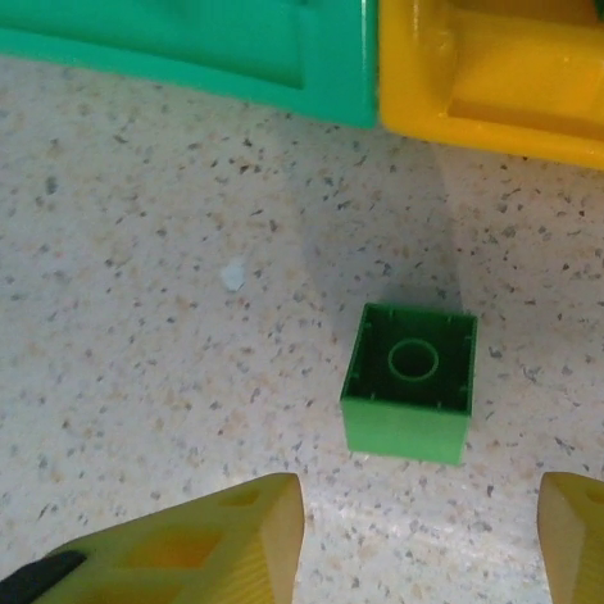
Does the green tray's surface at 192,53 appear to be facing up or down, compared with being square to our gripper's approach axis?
down

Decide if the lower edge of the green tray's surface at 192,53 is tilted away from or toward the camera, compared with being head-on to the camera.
away from the camera

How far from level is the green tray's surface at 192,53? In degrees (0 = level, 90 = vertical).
43 degrees

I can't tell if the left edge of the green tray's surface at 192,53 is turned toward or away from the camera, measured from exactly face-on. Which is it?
away from the camera

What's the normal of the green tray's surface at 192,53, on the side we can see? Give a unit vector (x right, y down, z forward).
x=-0.35, y=0.72, z=-0.60

